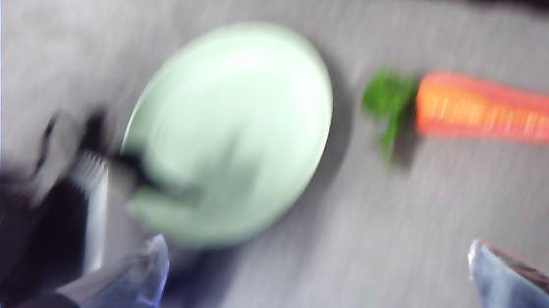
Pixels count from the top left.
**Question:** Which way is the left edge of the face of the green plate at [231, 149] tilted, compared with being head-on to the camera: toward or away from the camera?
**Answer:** Away from the camera.

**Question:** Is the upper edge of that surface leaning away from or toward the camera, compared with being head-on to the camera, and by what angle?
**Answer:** 27° away from the camera.

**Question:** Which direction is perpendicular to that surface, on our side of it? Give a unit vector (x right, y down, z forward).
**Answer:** x=-0.39, y=-0.40, z=-0.83

